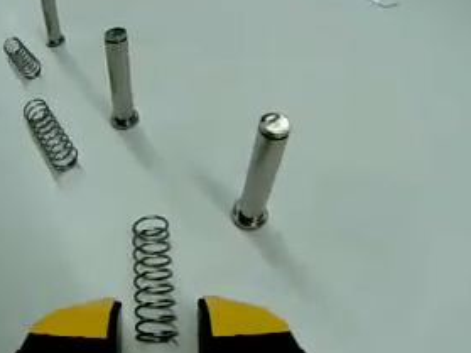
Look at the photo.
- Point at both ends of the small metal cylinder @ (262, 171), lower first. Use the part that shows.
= (245, 229) and (277, 113)
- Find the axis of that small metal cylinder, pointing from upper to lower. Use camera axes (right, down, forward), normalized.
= x=-0.13, y=0.64, z=0.76
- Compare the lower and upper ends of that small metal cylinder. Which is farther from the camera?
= The lower end.
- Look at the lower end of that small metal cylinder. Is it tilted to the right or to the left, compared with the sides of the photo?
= To the left.
